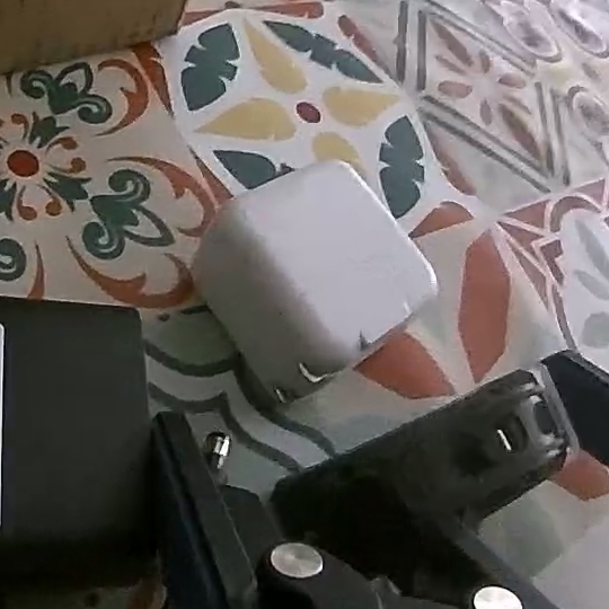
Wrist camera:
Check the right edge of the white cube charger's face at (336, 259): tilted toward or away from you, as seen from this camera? away
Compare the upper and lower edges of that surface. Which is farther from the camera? upper
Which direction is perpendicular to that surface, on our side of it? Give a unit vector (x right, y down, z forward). x=0.43, y=-0.47, z=-0.77
